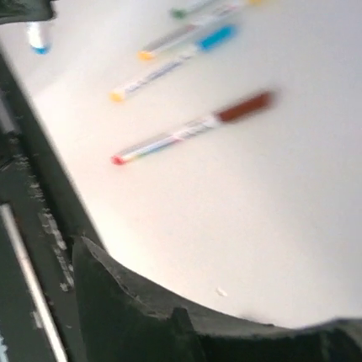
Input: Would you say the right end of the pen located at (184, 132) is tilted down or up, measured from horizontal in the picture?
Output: up
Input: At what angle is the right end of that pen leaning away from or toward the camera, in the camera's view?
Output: toward the camera by 7 degrees
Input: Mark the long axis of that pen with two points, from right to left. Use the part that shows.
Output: (273, 97) and (111, 161)
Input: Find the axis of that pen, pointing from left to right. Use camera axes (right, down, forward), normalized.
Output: (0.93, -0.32, -0.16)
